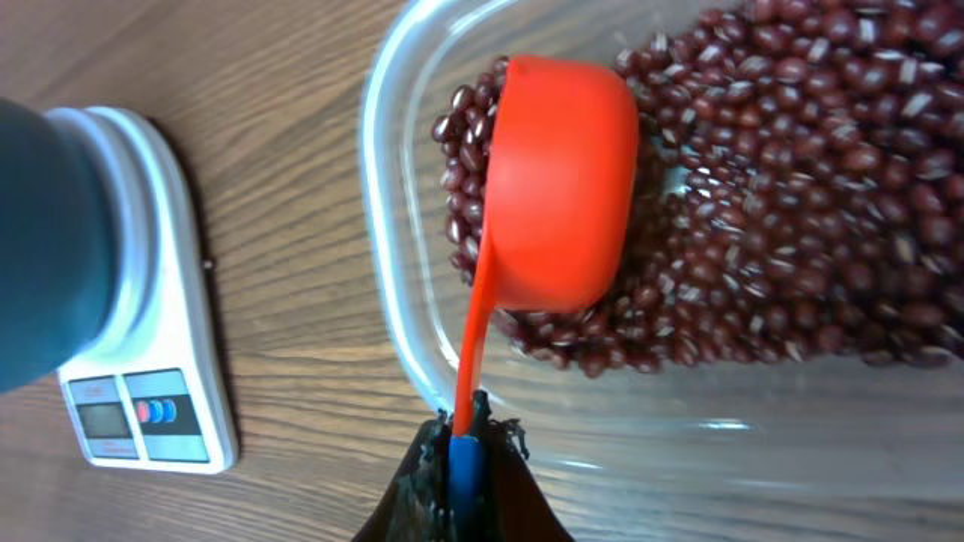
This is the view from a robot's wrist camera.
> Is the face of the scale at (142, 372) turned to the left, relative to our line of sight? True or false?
True.
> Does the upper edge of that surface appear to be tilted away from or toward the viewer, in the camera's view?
Toward.
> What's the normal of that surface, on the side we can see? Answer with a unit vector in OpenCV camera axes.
[-0.43, 0.20, -0.88]
